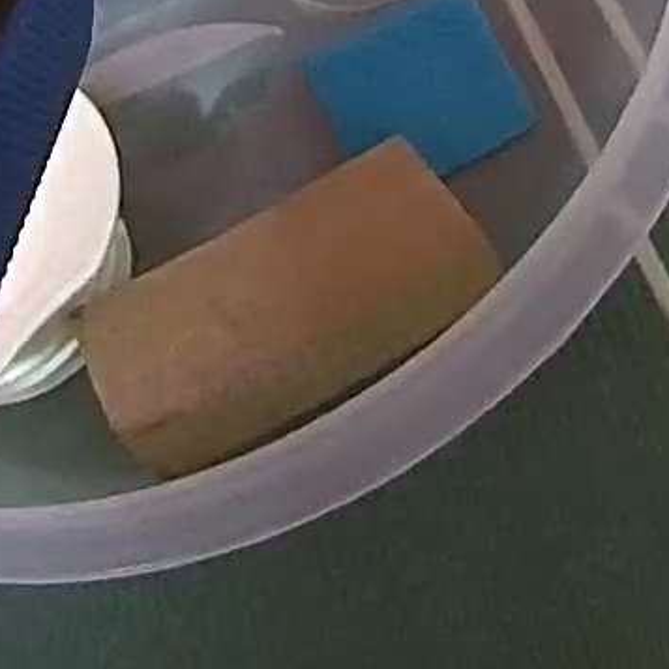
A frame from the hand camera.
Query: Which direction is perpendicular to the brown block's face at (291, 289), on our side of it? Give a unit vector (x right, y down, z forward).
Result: (-0.22, -0.25, -0.94)
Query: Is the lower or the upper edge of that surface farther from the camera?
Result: the upper edge
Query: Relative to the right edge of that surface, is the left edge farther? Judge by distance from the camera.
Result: yes
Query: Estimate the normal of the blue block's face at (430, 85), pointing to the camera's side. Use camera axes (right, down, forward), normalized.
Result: (0.01, 0.20, -0.98)
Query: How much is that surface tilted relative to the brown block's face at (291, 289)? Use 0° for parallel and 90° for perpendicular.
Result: 30 deg
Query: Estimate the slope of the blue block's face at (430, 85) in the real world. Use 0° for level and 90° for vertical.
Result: 39 deg
